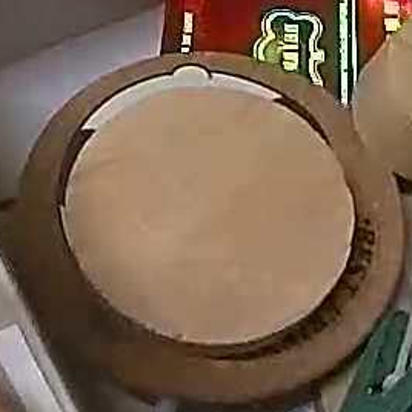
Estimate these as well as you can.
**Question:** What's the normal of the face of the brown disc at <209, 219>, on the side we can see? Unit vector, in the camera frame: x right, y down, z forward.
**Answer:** x=0.04, y=-0.30, z=-0.95

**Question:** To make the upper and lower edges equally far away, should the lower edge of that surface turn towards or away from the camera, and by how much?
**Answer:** turn it away from the camera by 17°

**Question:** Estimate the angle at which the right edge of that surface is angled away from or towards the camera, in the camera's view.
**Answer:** away by 3°

